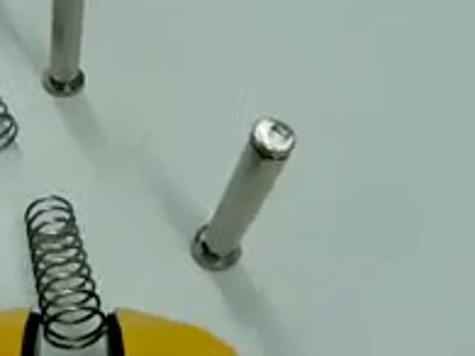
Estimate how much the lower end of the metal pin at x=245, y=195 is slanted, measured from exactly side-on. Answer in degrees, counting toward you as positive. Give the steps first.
Ends: lower x=204, y=266; upper x=282, y=122
Axis, upper to lower (right, down, forward): x=-0.29, y=0.58, z=0.76
Result: -53
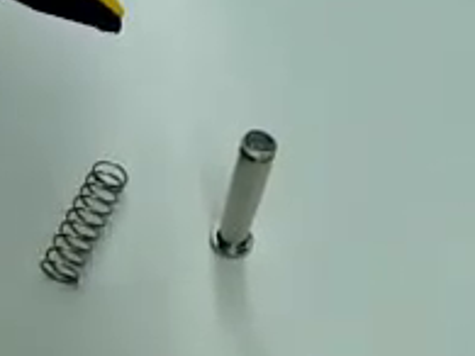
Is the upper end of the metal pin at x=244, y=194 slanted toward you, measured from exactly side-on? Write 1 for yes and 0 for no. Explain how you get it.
Ends: upper x=263, y=131; lower x=225, y=256
Axis, lower to upper (right, down, forward): x=0.17, y=-0.62, z=-0.77
Result: 1
